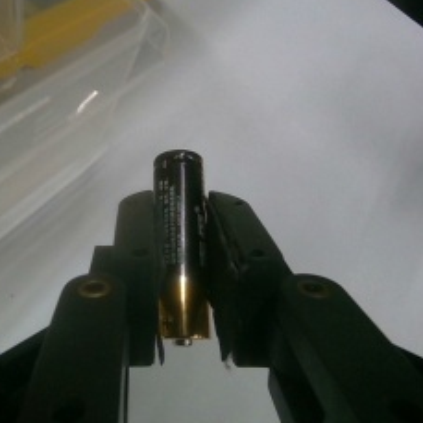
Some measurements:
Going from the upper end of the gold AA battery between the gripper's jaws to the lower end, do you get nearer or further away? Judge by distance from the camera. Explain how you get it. Ends: lower <181, 344>; upper <180, 150>
Axis, upper to lower (right, down, forward): [0.03, 0.95, -0.32]
Result: nearer
